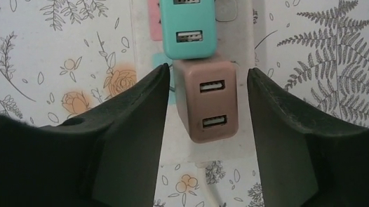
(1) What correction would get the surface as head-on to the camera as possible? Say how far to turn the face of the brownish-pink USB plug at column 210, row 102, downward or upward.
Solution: Turn it upward by 22°.
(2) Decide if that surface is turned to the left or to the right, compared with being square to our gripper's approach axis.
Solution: To the right.
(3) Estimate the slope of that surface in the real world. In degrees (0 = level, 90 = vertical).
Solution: 5°.
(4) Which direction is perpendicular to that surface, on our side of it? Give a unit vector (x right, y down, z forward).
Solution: x=0.07, y=0.37, z=-0.93
